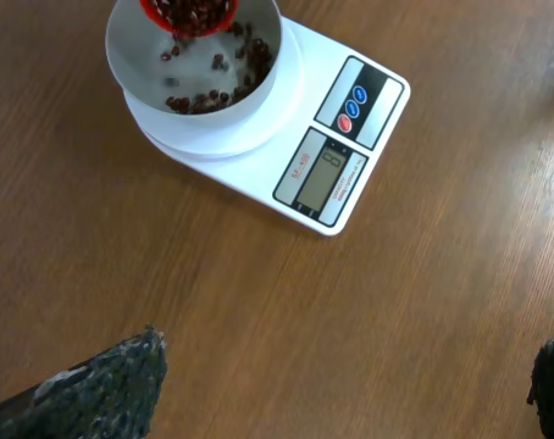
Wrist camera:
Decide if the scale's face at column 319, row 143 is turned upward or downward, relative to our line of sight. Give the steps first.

Normal (right, down, forward): (-0.06, -0.13, -0.99)
Result: up

